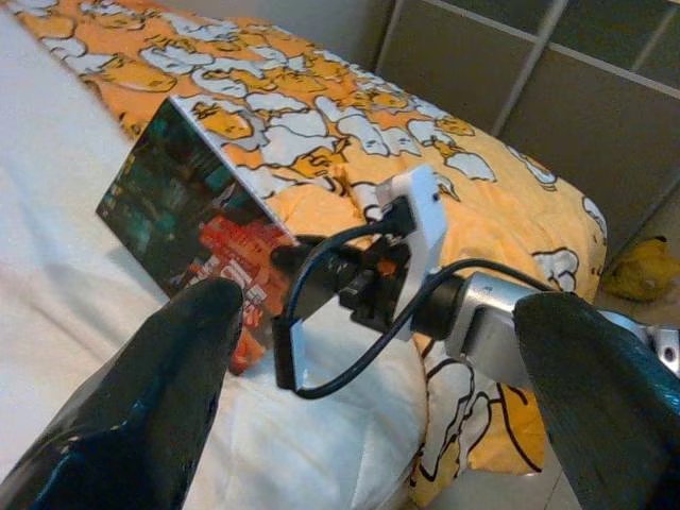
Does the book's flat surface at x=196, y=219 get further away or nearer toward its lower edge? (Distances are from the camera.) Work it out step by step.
Normal (right, down, forward): x=-0.42, y=0.25, z=-0.87
Result: further away
